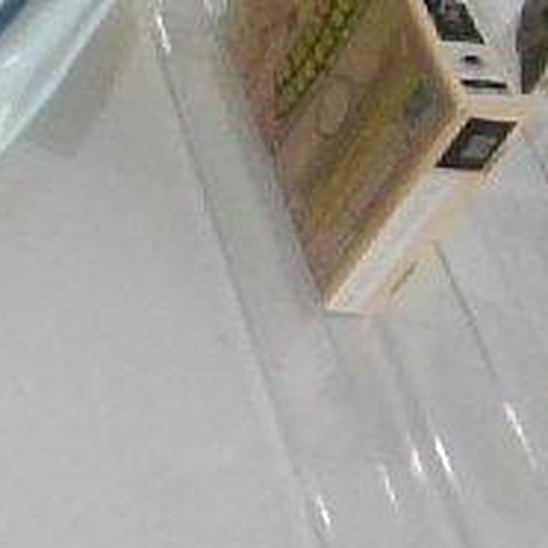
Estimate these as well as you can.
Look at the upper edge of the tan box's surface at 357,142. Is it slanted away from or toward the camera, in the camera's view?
Away
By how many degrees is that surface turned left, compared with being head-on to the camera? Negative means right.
59
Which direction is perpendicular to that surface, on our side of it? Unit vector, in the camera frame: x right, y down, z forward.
(-0.87, -0.11, -0.49)
